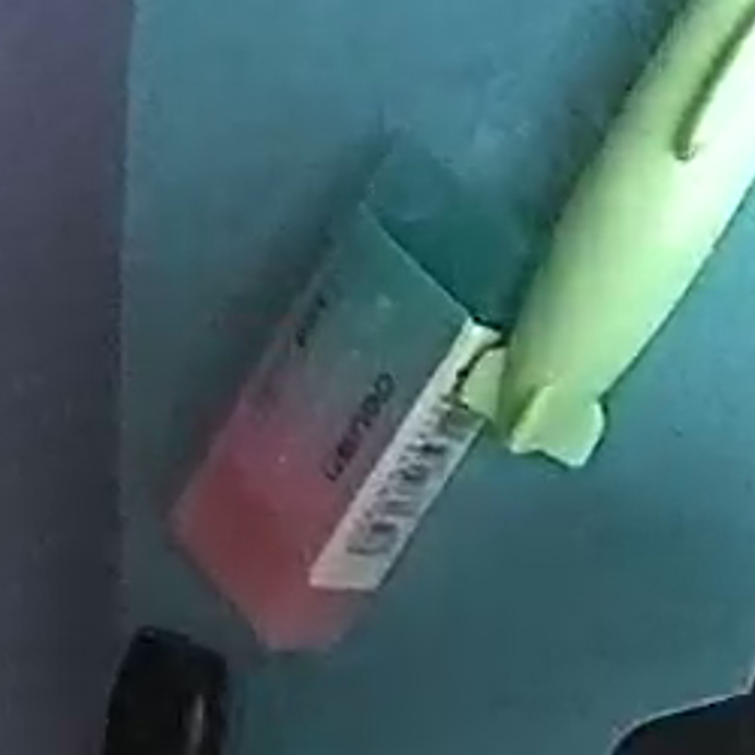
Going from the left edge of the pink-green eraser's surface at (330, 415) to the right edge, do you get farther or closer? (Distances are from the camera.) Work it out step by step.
Normal (right, down, forward): x=-0.65, y=-0.13, z=-0.75
Result: Closer.
